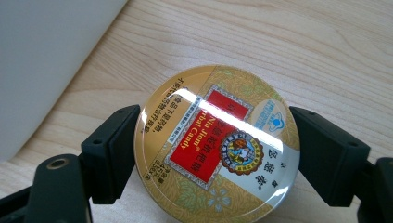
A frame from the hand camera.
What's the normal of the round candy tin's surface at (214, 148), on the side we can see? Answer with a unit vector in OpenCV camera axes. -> x=0.01, y=-0.25, z=-0.97
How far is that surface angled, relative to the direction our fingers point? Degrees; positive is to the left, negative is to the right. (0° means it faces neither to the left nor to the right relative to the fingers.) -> 0
